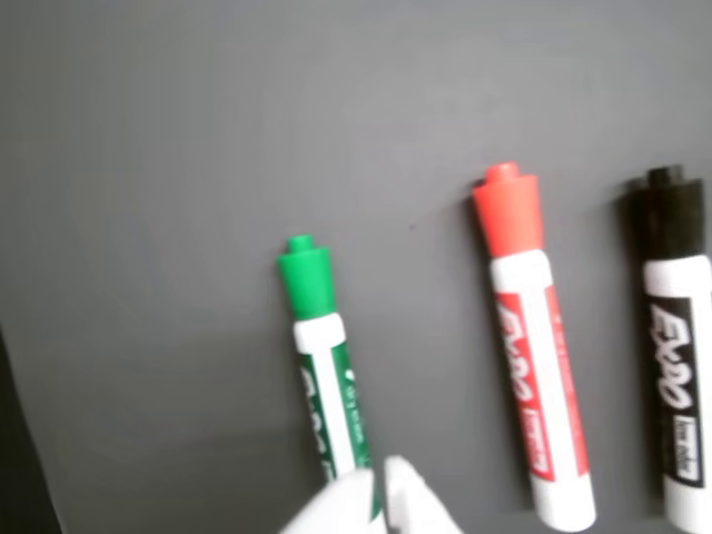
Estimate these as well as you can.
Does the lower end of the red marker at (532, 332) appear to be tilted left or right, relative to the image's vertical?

Right

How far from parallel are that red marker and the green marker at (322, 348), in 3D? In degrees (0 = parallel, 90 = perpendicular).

7 degrees

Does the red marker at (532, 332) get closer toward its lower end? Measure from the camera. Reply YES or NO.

NO

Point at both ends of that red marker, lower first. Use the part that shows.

(563, 531) and (504, 163)

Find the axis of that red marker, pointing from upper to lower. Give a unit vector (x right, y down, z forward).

(0.21, 0.97, 0.11)

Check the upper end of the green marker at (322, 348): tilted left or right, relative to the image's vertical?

Left

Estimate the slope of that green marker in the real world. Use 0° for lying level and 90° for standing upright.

6 degrees

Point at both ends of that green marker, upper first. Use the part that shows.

(299, 235) and (348, 475)

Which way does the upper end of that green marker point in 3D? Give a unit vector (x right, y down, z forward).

(-0.20, -0.98, 0.01)

